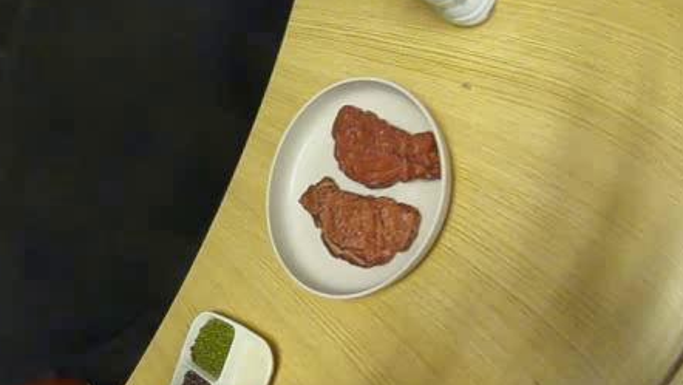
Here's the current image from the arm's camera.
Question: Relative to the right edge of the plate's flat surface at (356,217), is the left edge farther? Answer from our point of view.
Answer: yes

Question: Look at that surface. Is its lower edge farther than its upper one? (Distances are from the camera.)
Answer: no

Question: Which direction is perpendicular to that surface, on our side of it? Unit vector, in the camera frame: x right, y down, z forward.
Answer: x=-0.63, y=-0.15, z=-0.76

